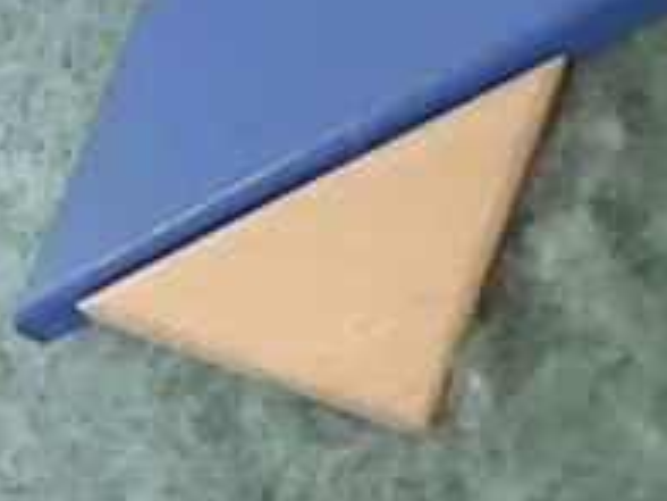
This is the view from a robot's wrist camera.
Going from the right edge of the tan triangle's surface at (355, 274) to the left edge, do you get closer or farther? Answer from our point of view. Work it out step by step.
Normal (right, down, forward): (-0.23, -0.24, -0.94)
Result: Farther

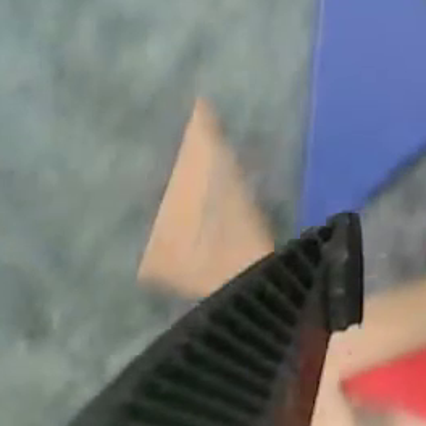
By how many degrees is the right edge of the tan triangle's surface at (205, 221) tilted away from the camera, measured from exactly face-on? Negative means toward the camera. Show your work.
Normal (right, down, forward): (-0.18, 0.33, -0.93)
Result: -12

